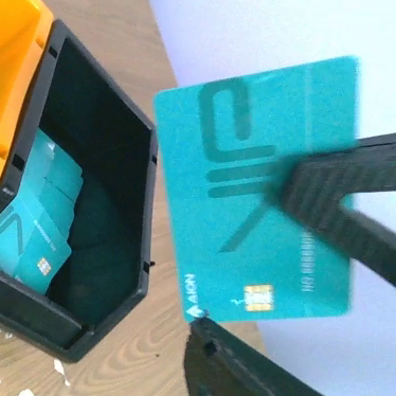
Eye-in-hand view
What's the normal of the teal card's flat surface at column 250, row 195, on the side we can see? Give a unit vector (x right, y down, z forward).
[0.12, 0.38, -0.92]
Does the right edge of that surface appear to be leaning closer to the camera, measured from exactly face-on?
No.
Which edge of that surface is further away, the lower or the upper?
The lower edge.
